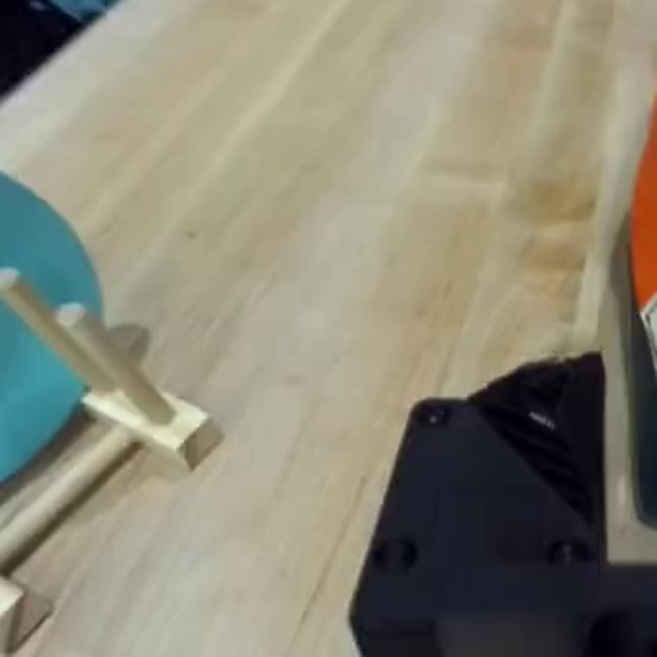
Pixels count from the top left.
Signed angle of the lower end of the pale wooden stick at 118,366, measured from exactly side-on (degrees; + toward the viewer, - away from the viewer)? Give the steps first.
Ends: lower 168,423; upper 64,306
Axis, upper to lower (right, down, forward): [0.26, 0.62, 0.74]
Result: -44

